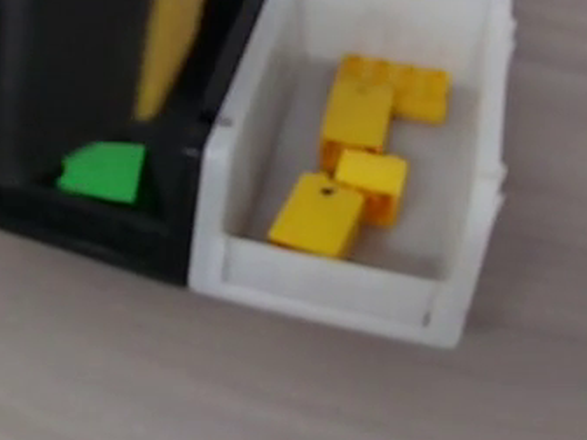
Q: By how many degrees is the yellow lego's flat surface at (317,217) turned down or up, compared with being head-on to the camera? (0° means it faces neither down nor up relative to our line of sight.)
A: up by 30 deg
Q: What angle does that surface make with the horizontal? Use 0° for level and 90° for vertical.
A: 1 deg
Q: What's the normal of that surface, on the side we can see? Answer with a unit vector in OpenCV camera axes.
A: (-0.02, -0.49, -0.87)
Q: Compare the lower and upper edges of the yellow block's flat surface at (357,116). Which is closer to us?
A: lower
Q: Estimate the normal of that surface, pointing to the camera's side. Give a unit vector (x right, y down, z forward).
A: (0.00, -0.54, -0.84)
